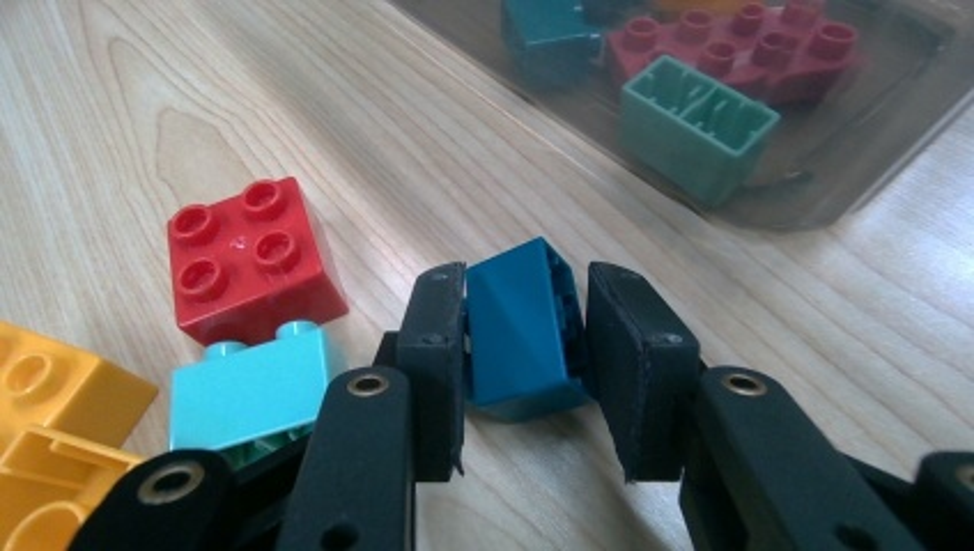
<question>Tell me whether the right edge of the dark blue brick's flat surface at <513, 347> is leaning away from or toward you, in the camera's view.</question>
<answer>Toward.</answer>
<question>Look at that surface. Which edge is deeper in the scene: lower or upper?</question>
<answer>Upper.</answer>
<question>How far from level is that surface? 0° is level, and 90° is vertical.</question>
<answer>23 degrees.</answer>
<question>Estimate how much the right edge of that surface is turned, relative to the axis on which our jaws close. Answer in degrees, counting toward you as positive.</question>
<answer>28</answer>
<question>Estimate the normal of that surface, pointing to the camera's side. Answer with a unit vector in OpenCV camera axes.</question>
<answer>x=-0.46, y=-0.50, z=-0.74</answer>
